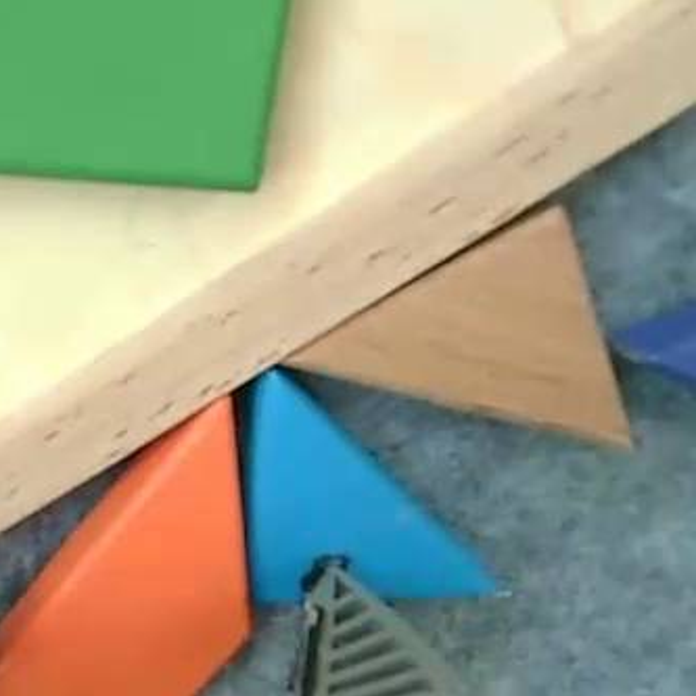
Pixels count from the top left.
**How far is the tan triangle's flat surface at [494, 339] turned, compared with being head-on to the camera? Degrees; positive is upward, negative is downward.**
-22

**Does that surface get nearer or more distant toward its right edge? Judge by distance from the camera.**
More distant.

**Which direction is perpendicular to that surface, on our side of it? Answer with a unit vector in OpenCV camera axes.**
[0.33, 0.34, -0.88]

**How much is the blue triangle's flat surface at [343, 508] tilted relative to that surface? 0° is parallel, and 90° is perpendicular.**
1°.

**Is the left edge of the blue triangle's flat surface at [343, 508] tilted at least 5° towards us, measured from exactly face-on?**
Yes.

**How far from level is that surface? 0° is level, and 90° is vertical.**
2°.

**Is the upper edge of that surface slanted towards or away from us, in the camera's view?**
Towards us.

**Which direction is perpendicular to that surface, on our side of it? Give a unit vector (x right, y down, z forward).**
[0.33, 0.32, -0.89]

